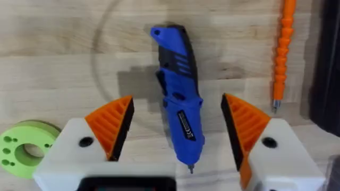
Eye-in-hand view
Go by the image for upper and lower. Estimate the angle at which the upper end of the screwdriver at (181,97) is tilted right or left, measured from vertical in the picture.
Left by 9°
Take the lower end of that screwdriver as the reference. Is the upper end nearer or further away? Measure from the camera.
Nearer
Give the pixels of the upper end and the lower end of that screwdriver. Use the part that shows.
(169,24) and (193,173)
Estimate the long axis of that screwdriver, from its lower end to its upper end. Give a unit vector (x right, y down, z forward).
x=-0.16, y=-0.95, z=-0.27
